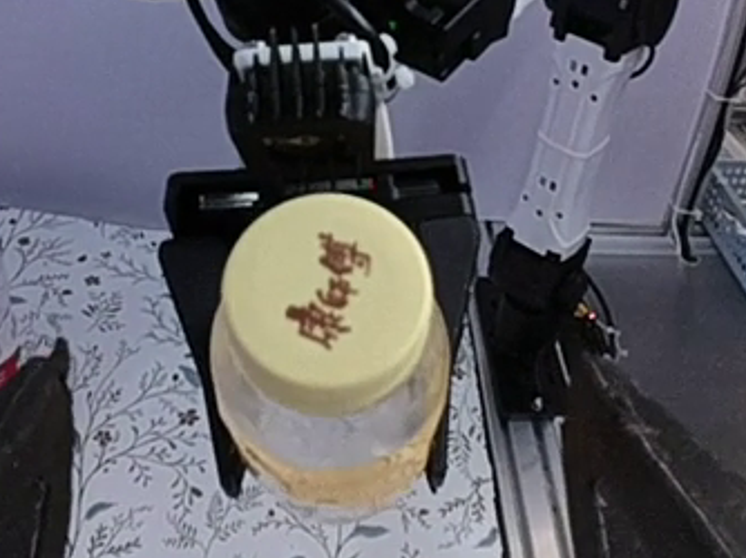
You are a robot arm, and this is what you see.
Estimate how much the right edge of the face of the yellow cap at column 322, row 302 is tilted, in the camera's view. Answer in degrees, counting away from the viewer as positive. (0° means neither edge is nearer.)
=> -3
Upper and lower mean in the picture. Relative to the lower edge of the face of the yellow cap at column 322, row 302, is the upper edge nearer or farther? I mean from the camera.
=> farther
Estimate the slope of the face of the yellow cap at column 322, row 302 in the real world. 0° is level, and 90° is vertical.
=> 28 deg
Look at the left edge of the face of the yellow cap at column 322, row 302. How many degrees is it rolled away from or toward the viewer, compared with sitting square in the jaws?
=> away from the viewer by 3 deg
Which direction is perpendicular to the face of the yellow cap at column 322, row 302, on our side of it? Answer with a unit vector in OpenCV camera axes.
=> x=0.00, y=-0.39, z=-0.92
